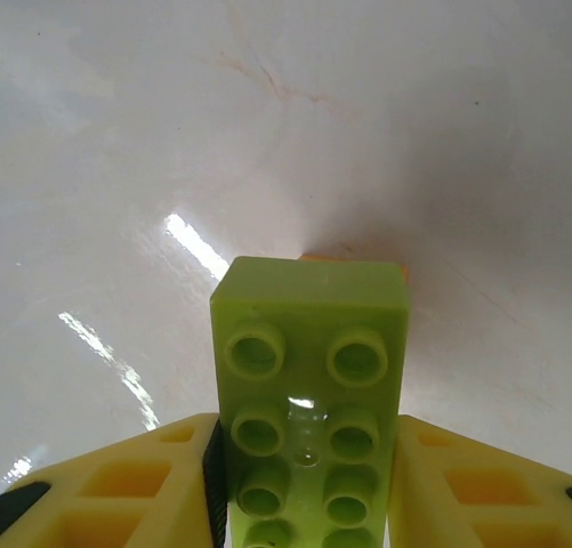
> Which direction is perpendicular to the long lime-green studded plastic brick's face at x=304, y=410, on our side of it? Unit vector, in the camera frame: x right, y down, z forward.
[-0.14, 0.32, -0.94]
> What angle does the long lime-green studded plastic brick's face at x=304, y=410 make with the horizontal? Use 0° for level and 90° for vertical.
10°
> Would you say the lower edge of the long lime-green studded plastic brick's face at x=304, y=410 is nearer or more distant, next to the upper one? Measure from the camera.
more distant
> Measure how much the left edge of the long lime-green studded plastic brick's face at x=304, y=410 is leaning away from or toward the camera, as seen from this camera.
7° away from the camera
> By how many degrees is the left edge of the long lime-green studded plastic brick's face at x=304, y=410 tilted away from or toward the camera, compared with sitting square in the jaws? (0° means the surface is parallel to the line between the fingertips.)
6° away from the camera
